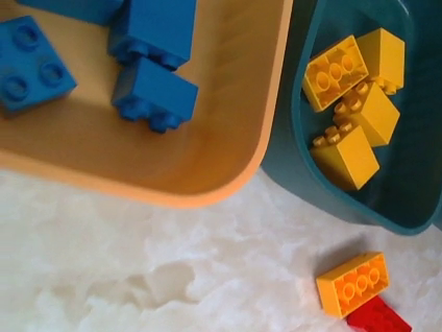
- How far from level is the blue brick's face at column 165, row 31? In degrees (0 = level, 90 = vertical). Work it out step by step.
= Normal (right, down, forward): (0.46, -0.11, -0.88)
Up: (0.49, -0.12, -0.87)
Result: 2°.
